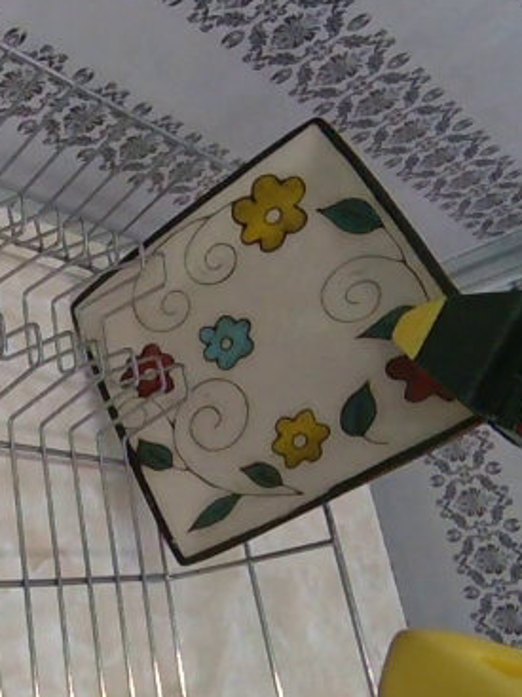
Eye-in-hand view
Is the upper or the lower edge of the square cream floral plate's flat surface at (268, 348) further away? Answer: The upper edge.
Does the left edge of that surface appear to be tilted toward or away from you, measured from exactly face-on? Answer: Away.
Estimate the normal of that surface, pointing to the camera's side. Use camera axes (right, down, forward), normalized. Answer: x=-0.40, y=-0.19, z=-0.90
